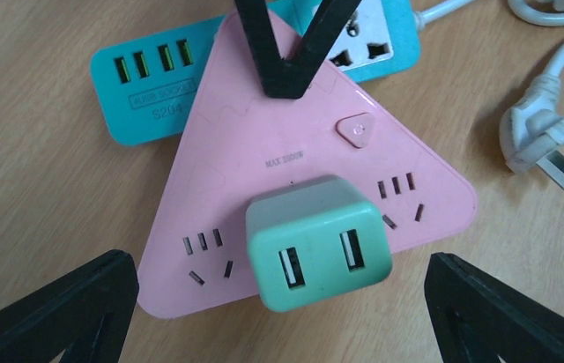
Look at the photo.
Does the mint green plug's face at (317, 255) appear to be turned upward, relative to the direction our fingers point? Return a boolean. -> True
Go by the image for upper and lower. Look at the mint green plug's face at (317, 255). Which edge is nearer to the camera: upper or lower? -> Upper.
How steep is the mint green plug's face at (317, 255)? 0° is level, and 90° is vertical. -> 16°.
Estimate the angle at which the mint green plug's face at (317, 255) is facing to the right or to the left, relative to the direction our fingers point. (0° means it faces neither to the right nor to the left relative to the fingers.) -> 2° left.
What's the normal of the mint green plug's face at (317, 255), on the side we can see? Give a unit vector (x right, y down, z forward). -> [-0.03, 0.08, -1.00]
